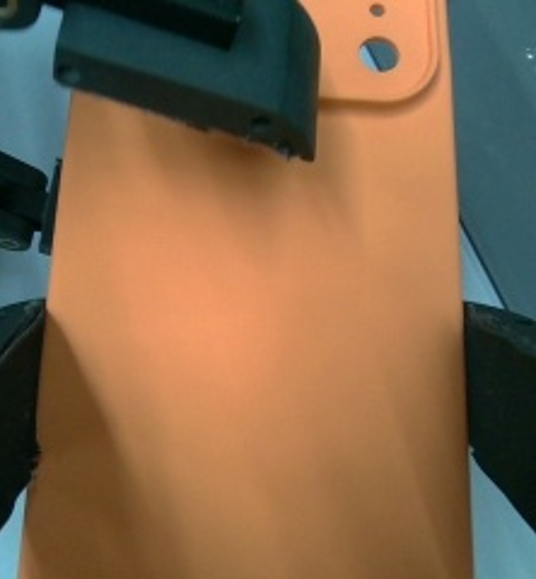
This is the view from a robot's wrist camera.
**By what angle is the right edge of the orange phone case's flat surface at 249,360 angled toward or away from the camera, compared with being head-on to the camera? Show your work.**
Normal (right, down, forward): (0.12, -0.17, -0.98)
Result: 5 degrees away.

